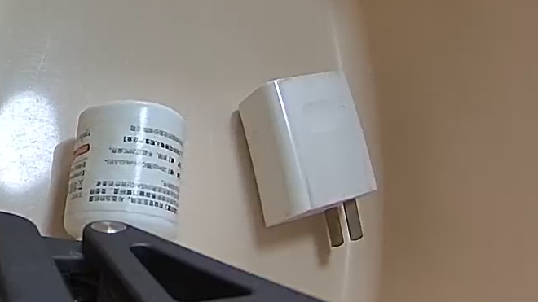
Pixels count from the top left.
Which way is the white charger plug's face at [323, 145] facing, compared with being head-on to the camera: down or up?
Up.
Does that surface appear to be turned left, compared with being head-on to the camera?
No.
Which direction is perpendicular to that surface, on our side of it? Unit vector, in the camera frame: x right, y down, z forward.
(0.45, -0.32, -0.84)
